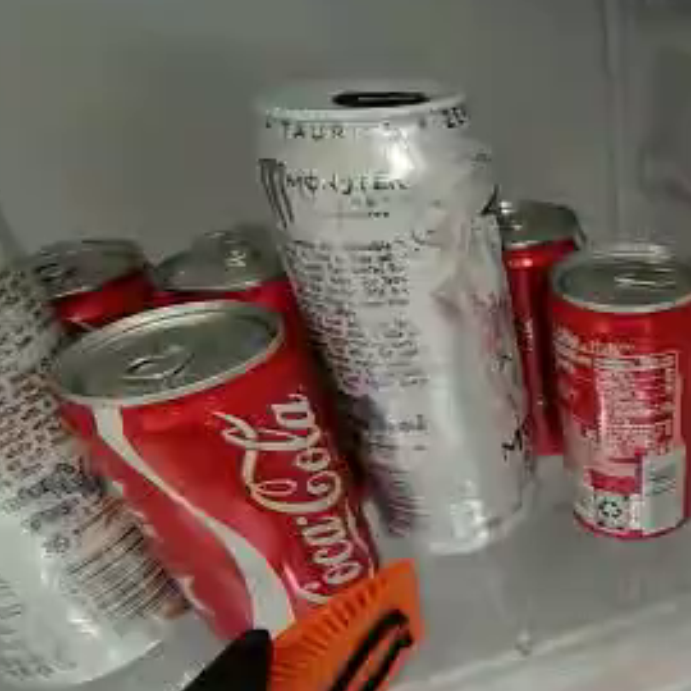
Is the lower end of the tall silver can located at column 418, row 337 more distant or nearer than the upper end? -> more distant
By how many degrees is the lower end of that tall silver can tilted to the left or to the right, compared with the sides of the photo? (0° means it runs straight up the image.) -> 15 degrees right
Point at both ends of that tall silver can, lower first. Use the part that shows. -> column 477, row 551 and column 350, row 83
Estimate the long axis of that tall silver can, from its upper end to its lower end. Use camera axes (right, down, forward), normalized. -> [0.26, 0.90, 0.35]
